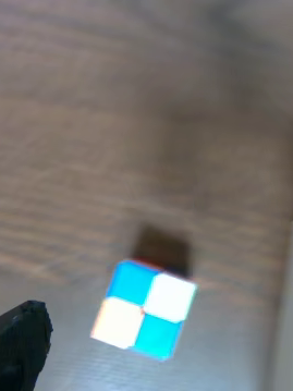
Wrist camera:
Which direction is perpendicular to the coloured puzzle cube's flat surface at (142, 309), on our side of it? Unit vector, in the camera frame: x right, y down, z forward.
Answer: [-0.11, -0.15, -0.98]
